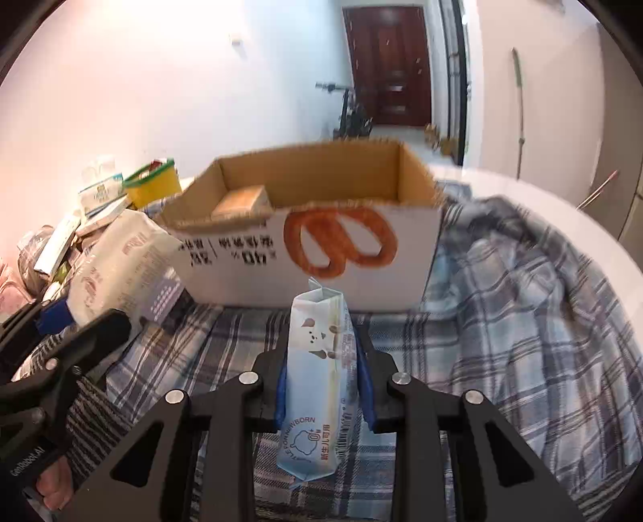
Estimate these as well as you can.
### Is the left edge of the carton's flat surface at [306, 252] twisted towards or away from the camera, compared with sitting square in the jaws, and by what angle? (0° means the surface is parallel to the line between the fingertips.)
9° away

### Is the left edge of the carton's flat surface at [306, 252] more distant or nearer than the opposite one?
more distant

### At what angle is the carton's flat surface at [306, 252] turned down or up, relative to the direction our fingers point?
28° down

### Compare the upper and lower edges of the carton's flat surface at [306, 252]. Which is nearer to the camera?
upper

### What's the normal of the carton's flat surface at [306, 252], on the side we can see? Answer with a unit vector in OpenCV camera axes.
x=-0.16, y=0.64, z=-0.75

